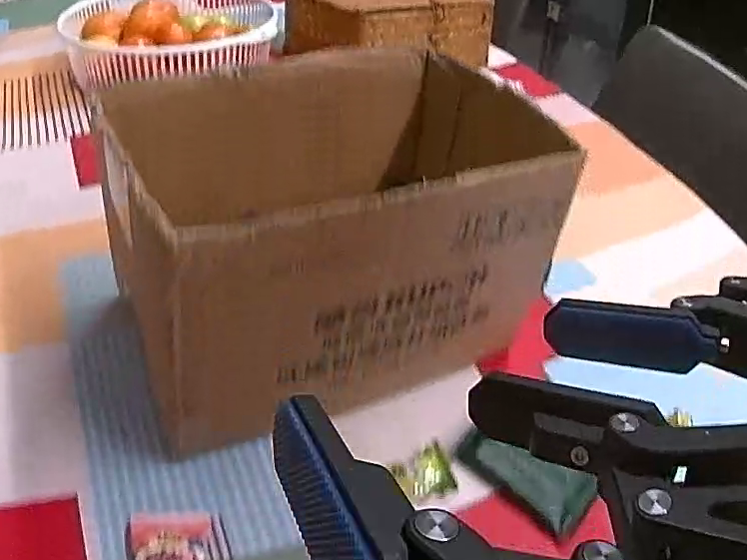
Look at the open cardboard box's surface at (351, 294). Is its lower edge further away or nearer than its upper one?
further away
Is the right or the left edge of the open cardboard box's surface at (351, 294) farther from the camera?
right
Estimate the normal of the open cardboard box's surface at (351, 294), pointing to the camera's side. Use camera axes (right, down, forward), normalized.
(0.49, 0.64, -0.59)
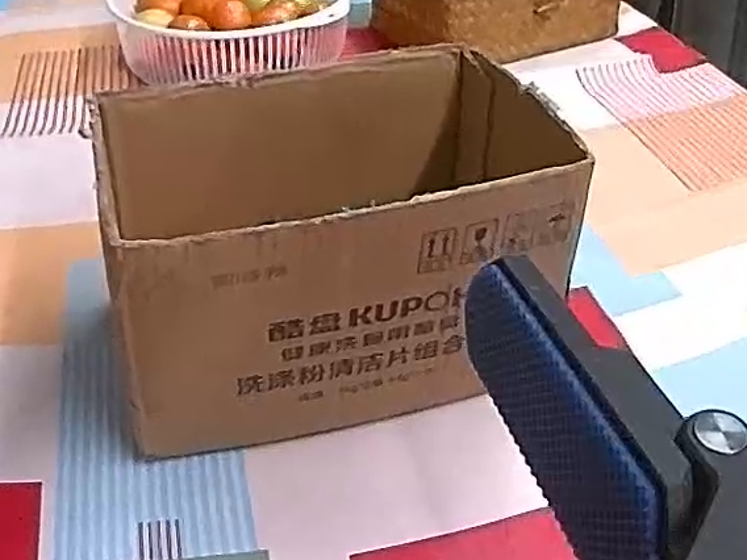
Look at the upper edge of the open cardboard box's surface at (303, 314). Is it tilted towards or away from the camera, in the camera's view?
towards
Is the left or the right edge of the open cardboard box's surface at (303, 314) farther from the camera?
right
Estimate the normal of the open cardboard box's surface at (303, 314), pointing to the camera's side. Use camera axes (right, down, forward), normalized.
(0.31, 0.64, -0.70)
